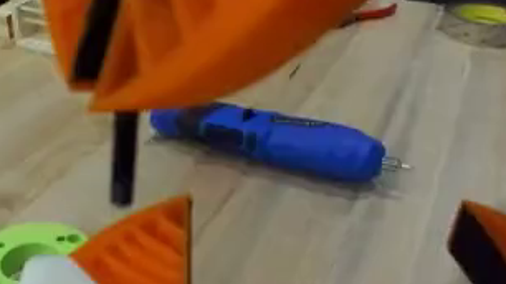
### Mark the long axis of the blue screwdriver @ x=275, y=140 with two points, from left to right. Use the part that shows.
x=151, y=113 and x=408, y=168

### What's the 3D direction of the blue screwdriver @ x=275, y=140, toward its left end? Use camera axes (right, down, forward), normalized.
[-0.93, -0.21, 0.30]

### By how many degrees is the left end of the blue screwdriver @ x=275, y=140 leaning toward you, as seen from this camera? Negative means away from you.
-16

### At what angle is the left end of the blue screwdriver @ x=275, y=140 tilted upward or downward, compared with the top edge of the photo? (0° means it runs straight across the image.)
12° up

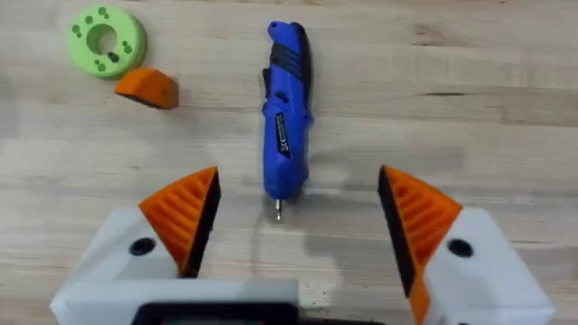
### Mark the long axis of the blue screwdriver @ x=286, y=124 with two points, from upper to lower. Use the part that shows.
x=289, y=22 and x=283, y=219

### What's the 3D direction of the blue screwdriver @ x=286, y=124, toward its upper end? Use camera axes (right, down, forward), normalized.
[0.03, -1.00, 0.05]

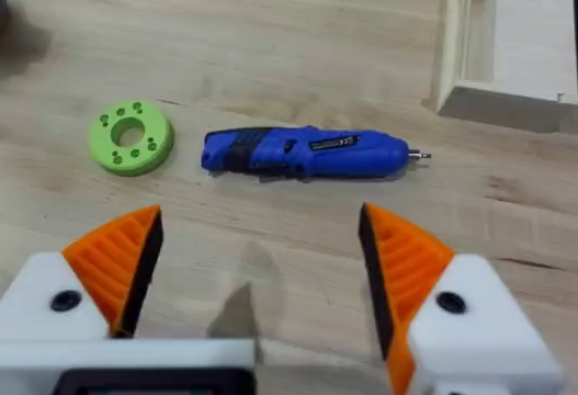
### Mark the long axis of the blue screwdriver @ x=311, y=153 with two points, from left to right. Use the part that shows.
x=201, y=148 and x=430, y=159

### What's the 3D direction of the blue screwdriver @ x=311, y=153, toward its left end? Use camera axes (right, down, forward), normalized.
[-1.00, -0.06, 0.04]

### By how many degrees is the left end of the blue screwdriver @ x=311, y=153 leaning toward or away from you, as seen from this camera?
0°

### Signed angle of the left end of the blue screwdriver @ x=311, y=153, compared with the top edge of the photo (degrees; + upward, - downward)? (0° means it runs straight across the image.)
3

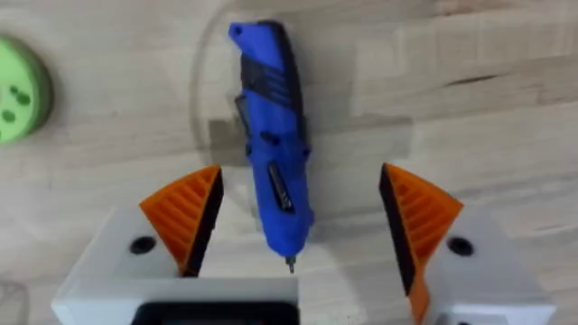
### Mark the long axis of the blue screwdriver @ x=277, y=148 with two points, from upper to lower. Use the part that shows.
x=262, y=19 and x=292, y=273

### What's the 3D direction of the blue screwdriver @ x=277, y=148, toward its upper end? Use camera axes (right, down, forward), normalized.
[-0.11, -0.96, -0.25]

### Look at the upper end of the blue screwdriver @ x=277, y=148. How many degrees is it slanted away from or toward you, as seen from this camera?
13° toward

